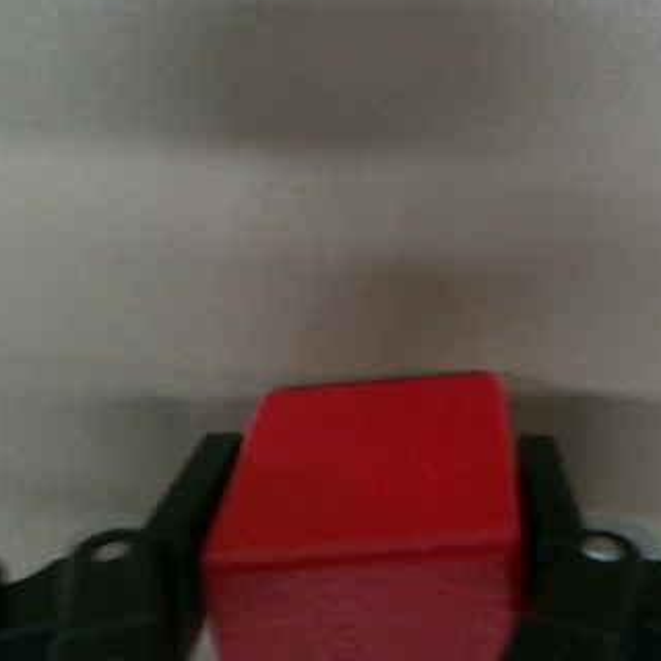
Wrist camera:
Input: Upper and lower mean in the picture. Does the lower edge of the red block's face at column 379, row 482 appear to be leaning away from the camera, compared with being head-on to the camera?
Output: no
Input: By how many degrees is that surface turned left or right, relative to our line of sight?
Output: 6° left
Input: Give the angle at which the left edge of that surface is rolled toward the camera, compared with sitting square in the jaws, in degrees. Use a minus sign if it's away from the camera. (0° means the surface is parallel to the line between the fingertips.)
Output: -1
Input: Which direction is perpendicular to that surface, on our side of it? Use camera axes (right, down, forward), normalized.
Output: [-0.09, -0.86, -0.51]
